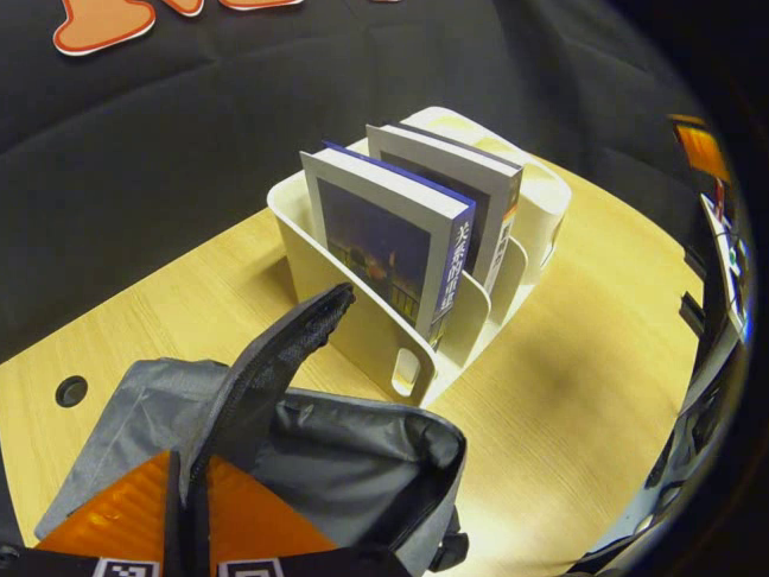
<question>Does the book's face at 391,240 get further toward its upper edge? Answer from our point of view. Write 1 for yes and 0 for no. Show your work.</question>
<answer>Normal (right, down, forward): (-0.71, 0.48, -0.52)
Result: 0</answer>
